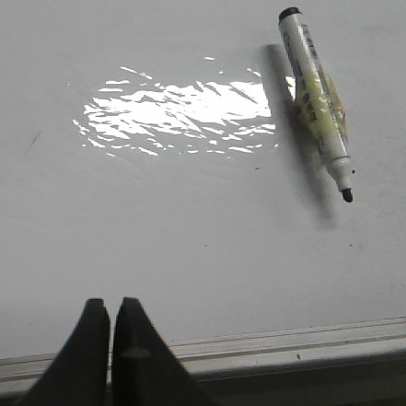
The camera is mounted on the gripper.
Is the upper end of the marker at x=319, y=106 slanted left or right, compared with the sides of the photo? Left.
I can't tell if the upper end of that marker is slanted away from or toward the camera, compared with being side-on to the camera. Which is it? Away.
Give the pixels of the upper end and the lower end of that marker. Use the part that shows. x=286, y=9 and x=351, y=201
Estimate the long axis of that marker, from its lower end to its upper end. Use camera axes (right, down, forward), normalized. [-0.21, -0.94, 0.29]
